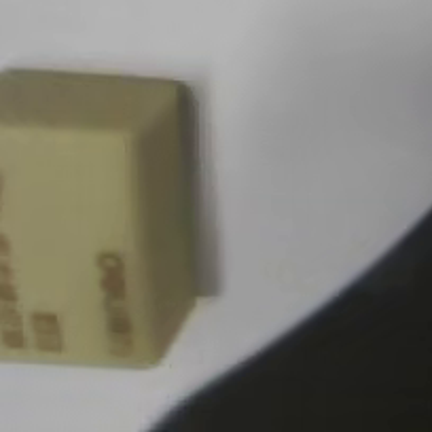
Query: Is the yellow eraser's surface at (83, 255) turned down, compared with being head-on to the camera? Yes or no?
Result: yes
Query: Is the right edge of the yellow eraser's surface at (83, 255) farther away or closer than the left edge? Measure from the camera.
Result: closer
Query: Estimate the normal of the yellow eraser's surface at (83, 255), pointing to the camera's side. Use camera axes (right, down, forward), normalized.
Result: [-0.35, 0.60, -0.72]
